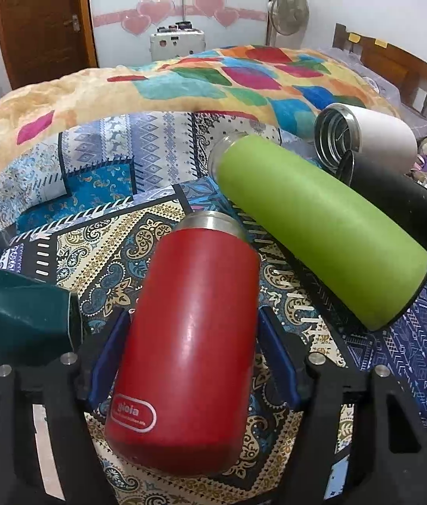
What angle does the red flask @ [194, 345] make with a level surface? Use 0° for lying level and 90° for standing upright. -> 0°
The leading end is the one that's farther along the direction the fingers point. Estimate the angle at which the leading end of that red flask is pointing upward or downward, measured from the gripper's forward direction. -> upward by 39°
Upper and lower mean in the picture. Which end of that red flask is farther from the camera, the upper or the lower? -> the upper end
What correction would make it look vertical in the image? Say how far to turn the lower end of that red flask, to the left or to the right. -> turn it to the right by 11°
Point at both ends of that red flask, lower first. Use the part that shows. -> [166, 473] and [219, 212]
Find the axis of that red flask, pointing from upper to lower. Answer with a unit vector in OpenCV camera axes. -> [-0.14, 0.80, -0.58]
